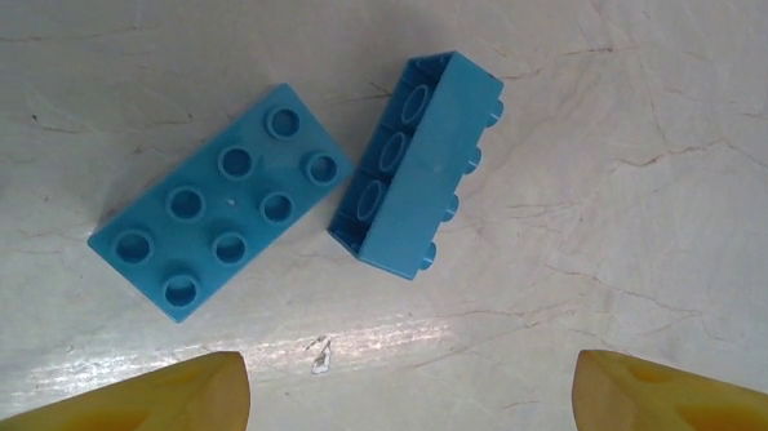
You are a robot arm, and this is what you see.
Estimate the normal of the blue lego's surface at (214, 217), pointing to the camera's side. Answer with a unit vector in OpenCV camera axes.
x=0.37, y=0.19, z=-0.91
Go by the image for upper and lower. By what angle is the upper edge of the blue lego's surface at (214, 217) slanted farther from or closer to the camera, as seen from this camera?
Closer by 11 deg.
